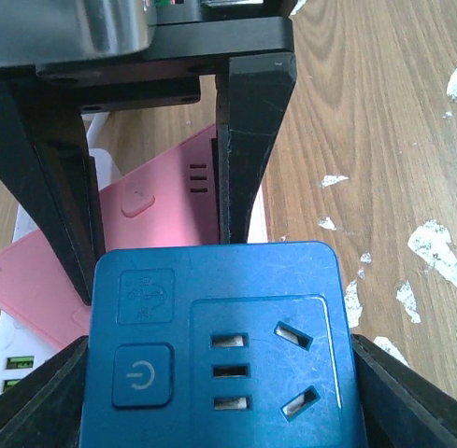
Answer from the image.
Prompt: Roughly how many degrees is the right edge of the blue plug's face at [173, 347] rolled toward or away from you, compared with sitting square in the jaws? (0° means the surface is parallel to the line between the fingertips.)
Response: 0°.

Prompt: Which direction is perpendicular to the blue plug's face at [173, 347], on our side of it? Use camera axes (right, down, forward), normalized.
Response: x=0.00, y=-0.40, z=-0.92

